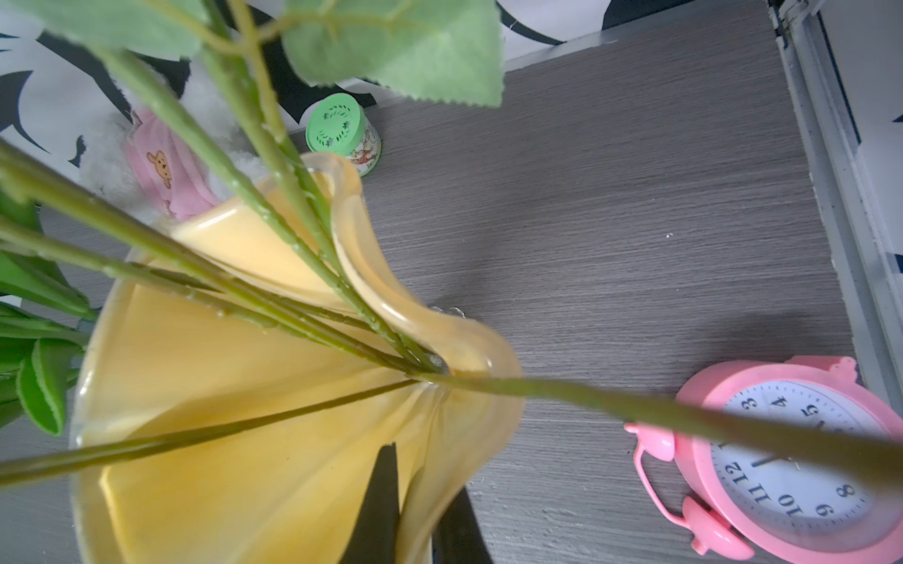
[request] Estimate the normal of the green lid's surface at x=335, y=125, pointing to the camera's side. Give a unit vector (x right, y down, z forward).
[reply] [-0.25, -0.19, -0.95]
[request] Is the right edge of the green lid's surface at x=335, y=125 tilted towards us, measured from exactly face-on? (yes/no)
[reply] yes
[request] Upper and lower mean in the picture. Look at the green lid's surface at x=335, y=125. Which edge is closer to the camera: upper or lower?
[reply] lower
